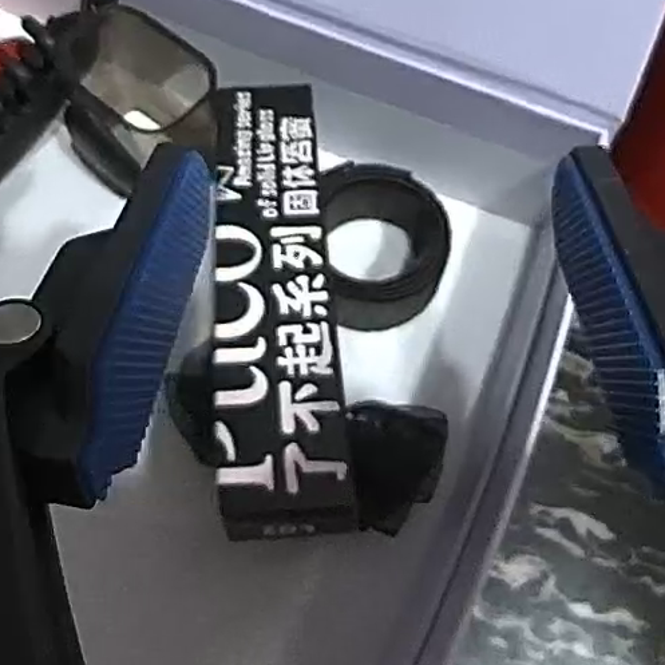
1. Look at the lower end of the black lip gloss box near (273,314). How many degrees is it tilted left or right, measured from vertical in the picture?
3° right.
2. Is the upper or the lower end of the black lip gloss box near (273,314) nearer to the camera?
The lower end.
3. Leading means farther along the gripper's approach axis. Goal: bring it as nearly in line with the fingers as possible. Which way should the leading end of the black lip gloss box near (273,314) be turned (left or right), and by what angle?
Turn it 8° right.
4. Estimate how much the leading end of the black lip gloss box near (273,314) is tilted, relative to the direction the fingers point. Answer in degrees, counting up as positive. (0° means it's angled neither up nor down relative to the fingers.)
19
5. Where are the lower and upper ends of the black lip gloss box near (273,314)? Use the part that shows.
(289,538) and (263,86)
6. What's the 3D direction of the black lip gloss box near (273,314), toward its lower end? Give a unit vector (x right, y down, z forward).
x=0.09, y=0.87, z=-0.49
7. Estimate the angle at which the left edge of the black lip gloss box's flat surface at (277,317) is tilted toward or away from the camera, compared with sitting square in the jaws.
0°.
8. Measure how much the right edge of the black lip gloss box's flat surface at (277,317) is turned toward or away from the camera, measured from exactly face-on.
5° toward the camera.
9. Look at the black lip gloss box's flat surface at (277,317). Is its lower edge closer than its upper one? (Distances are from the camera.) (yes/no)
Yes.
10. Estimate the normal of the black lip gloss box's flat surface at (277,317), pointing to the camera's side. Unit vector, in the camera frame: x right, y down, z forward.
x=-0.03, y=-0.49, z=-0.87
